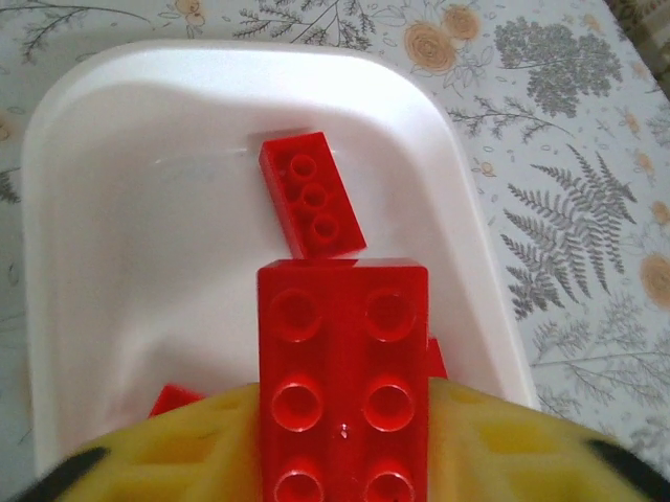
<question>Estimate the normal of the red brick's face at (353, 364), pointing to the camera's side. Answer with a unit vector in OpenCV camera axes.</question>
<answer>x=-0.02, y=0.03, z=-1.00</answer>
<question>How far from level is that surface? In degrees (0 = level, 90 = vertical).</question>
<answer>26°.</answer>
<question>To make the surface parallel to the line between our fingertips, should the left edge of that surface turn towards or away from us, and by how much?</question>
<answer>0°.</answer>
